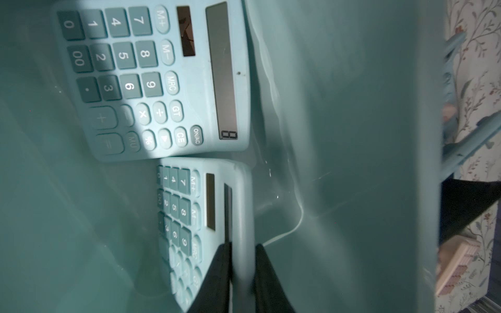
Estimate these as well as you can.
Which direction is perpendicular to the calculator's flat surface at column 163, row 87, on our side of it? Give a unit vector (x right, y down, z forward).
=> [0.13, 0.23, -0.96]
